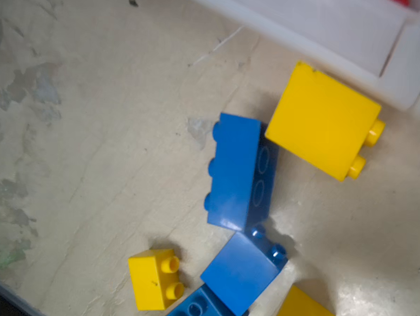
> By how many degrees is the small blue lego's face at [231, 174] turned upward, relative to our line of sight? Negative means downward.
-3
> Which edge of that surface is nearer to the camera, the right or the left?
Right.
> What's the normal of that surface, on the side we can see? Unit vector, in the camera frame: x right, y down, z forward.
[-0.52, -0.01, -0.86]
